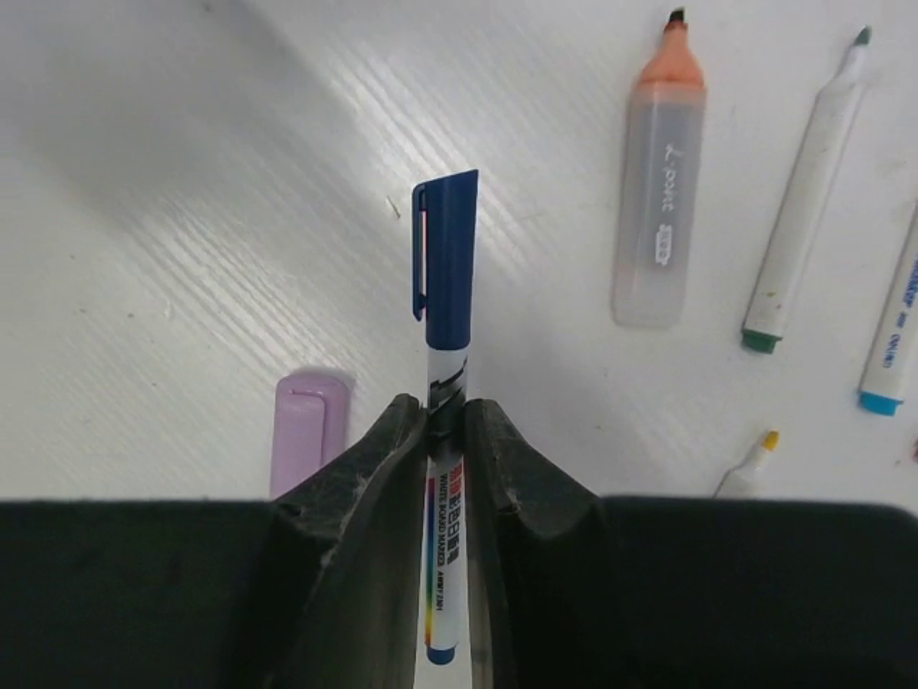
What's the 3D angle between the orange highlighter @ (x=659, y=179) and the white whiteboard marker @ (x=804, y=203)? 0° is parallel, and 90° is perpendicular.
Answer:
12°
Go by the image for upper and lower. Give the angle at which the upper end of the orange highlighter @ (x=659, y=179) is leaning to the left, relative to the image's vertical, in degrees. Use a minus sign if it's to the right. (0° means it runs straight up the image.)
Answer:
-6
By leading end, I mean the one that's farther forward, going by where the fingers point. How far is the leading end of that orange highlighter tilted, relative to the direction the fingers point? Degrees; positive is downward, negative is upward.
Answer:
-49
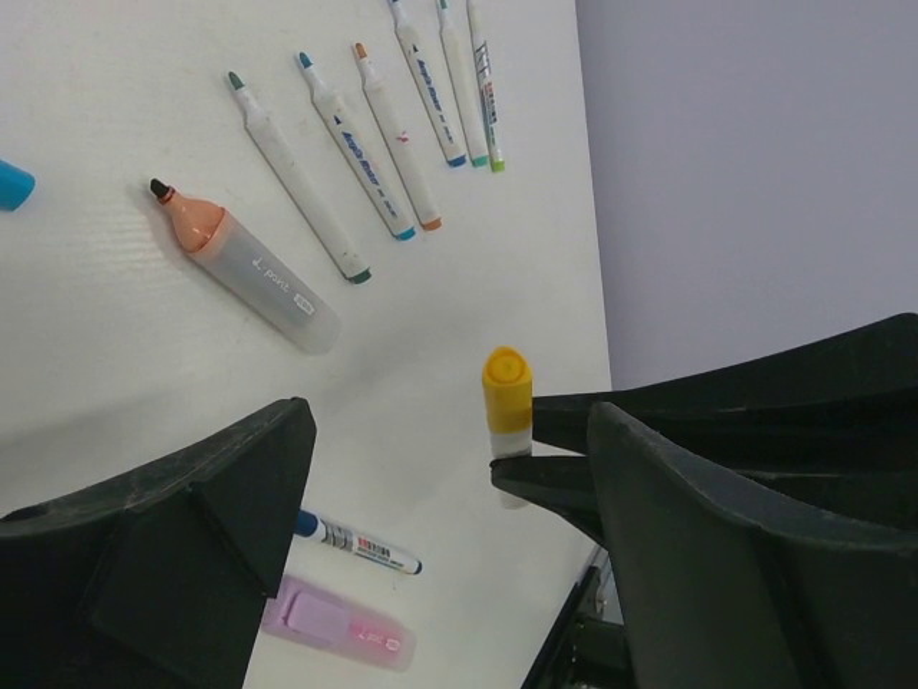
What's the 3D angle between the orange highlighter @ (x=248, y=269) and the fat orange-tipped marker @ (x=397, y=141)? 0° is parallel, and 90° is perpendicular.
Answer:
18°
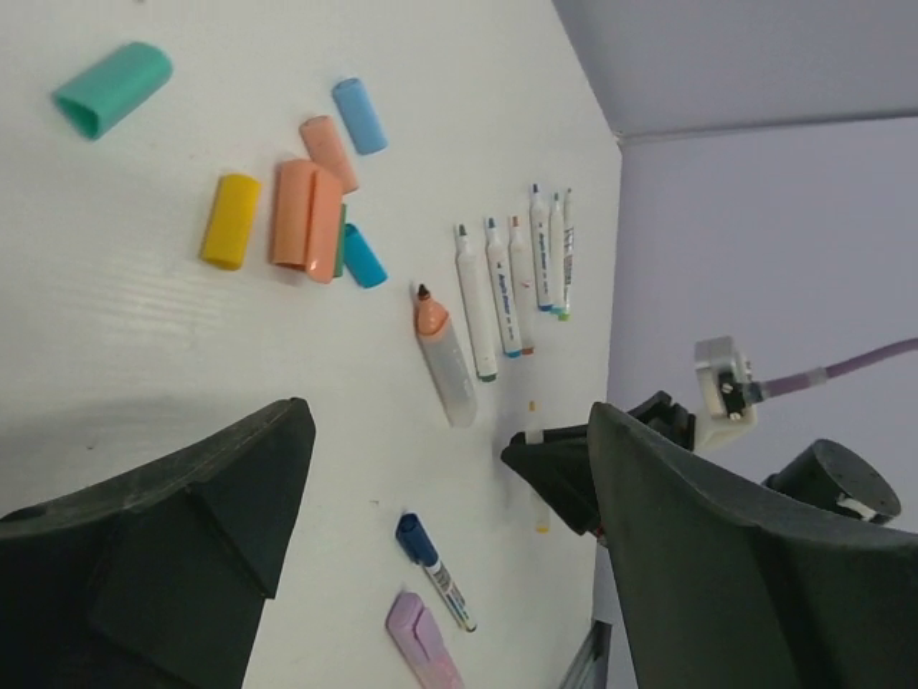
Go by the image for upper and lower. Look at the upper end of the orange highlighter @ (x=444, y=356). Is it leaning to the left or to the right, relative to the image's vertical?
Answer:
left
